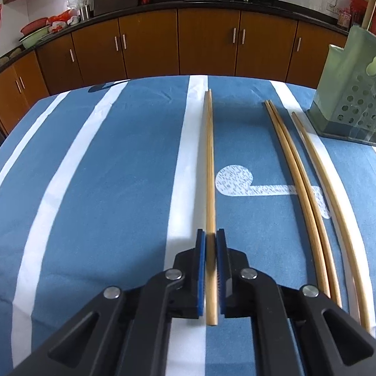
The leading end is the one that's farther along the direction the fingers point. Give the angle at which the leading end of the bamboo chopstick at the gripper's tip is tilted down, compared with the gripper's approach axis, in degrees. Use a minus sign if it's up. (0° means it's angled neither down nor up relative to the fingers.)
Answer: -38
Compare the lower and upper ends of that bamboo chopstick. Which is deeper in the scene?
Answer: Upper
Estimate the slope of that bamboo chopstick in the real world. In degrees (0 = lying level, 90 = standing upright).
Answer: 1 degree
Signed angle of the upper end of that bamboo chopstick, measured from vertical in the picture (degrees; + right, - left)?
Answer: -1
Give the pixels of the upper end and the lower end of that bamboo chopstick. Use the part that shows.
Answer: [209, 90] and [212, 325]
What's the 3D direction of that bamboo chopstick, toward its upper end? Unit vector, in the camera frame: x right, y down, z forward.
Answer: x=0.06, y=-0.80, z=0.59
